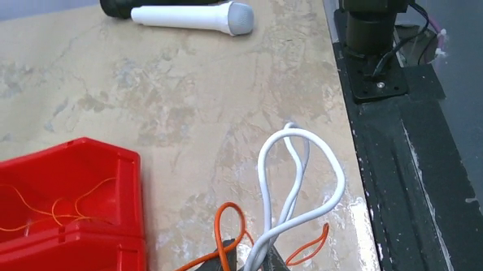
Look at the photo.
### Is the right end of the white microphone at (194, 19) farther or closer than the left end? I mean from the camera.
Closer

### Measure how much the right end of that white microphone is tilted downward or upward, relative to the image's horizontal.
3° down

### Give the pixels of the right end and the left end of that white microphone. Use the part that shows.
(253, 22) and (131, 16)

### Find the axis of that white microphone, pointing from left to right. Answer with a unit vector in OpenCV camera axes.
(0.87, 0.17, -0.46)

